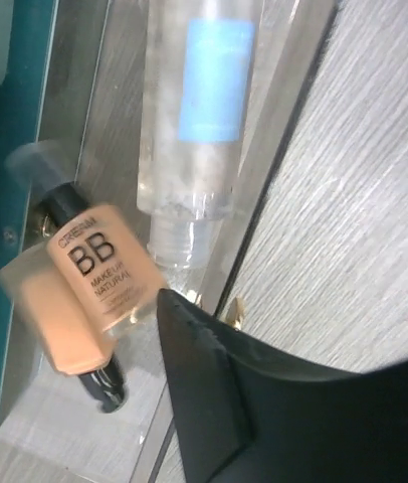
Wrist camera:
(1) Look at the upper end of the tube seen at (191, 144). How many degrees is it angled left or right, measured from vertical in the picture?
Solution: Right by 7°.
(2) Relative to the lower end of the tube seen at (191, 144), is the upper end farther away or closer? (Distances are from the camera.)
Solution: Closer.
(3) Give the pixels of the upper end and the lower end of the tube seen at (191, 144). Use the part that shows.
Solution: (209, 0) and (175, 268)
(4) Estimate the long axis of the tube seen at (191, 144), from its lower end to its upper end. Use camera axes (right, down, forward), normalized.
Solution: (0.14, -0.90, -0.41)
